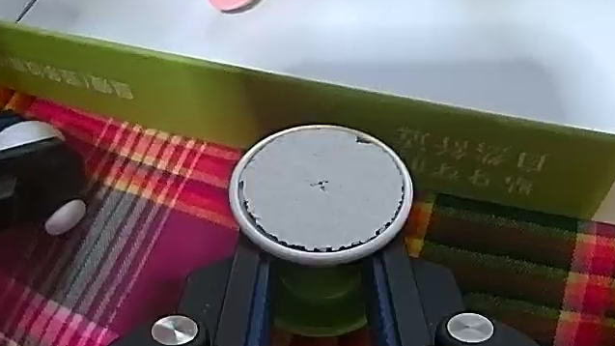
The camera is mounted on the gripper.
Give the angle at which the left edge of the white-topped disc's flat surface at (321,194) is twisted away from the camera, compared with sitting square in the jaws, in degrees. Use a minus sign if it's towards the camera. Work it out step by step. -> Normal (right, down, forward): [-0.03, -0.67, -0.74]
Line between the fingertips: [1.00, 0.00, -0.01]
Result: 2
